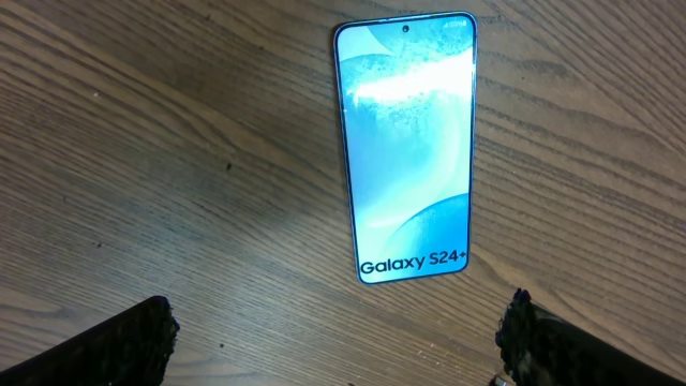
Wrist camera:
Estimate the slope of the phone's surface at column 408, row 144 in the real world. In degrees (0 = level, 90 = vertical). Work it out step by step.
Normal (right, down, forward): (0.08, 0.36, -0.93)
Up: (0.10, 0.35, -0.93)
Result: 1°.
